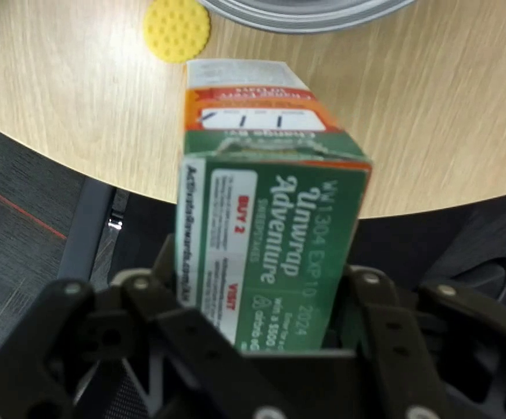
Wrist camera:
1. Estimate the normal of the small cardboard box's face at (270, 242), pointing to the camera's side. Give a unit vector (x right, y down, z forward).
x=0.16, y=0.50, z=-0.85
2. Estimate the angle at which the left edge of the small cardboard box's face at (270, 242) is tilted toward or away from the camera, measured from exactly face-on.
13° toward
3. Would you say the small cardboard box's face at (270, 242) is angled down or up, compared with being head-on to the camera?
Down
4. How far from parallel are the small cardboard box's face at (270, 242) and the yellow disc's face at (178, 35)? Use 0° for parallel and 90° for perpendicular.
5°
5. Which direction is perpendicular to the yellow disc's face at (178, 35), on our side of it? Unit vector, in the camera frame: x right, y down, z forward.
x=0.09, y=0.46, z=-0.88
